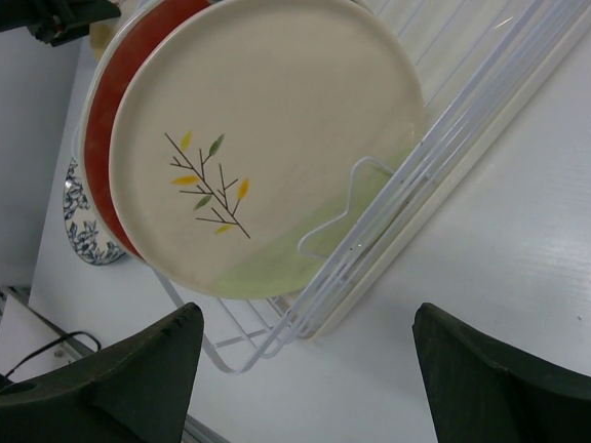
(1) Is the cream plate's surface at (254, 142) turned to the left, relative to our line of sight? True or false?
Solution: False
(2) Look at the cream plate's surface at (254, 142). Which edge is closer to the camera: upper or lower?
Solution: The upper edge
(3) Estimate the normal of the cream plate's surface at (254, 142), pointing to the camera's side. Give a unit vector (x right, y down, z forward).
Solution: x=0.34, y=0.53, z=-0.78
